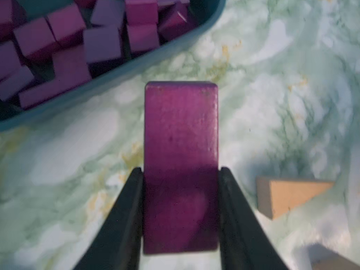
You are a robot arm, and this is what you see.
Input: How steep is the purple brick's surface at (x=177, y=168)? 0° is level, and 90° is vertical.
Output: 14°
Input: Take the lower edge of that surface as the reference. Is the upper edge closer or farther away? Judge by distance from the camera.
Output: closer
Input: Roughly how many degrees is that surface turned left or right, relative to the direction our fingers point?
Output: right by 5°
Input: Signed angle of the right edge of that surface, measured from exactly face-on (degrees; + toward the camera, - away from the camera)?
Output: -4
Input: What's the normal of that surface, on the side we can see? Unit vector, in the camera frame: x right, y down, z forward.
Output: [0.08, 0.18, -0.98]
